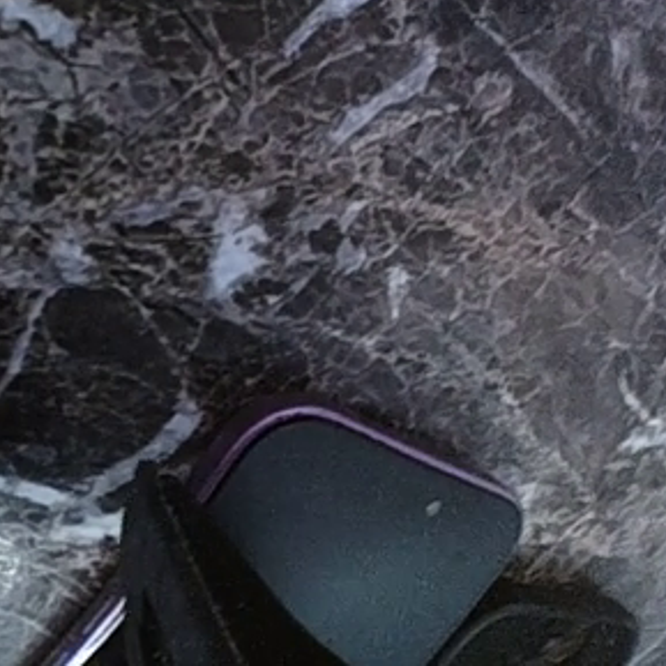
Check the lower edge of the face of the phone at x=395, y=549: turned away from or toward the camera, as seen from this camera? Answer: Away from the camera
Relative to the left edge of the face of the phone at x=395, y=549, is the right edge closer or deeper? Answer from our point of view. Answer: Deeper
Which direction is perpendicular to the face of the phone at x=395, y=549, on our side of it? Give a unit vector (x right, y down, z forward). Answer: [0.43, 0.31, -0.85]
